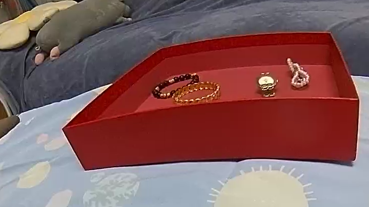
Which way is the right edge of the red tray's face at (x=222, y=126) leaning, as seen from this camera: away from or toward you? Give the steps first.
Normal (right, down, forward): (-0.30, 0.43, -0.85)
Result: toward me

